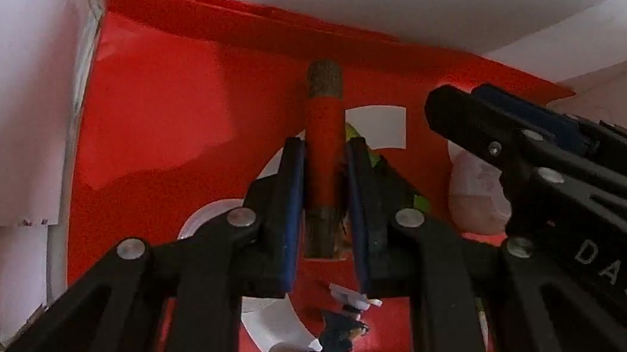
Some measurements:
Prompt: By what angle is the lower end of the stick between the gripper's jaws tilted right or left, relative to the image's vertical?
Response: left by 1°

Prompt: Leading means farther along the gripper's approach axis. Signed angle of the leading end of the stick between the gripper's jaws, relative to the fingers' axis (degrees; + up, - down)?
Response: 42

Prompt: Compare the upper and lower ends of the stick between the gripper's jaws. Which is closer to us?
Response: the lower end

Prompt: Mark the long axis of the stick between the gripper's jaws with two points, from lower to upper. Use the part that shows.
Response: (322, 259) and (326, 59)

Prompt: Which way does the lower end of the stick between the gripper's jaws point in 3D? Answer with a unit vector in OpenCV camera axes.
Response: [-0.03, 0.97, -0.23]

